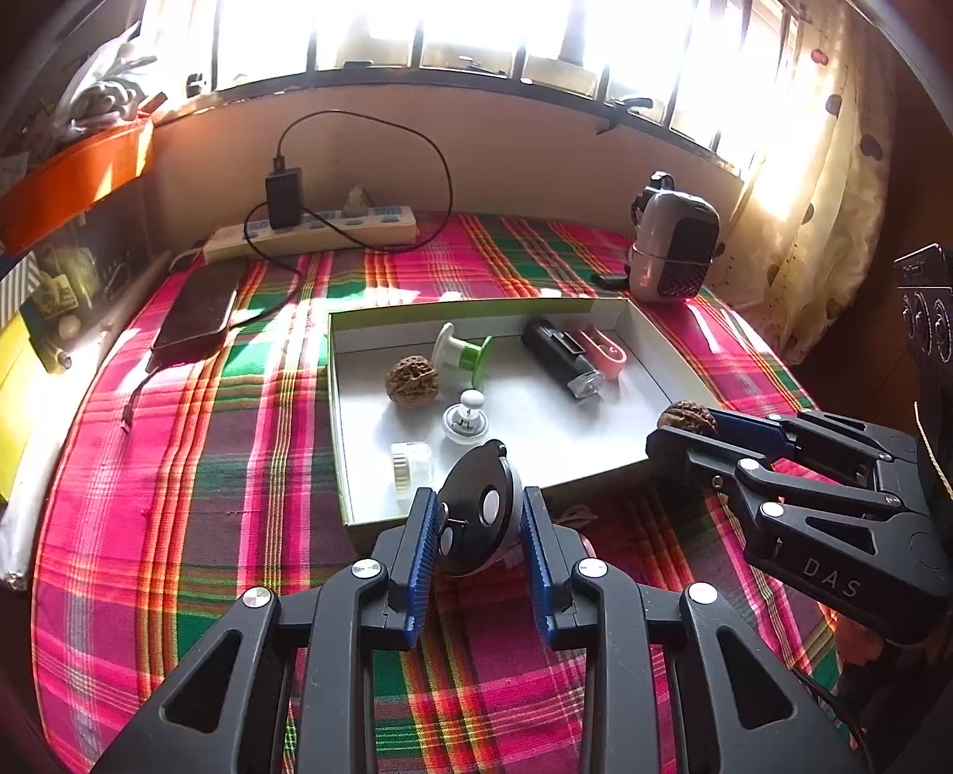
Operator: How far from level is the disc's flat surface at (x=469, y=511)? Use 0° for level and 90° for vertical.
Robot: 56°
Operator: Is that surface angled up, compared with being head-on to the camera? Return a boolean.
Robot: true
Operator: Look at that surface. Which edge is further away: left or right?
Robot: the left edge
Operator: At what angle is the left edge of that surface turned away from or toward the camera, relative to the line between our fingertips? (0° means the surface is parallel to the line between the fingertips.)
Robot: away from the camera by 47°
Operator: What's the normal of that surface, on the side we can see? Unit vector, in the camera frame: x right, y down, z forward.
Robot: (-0.73, -0.36, -0.59)
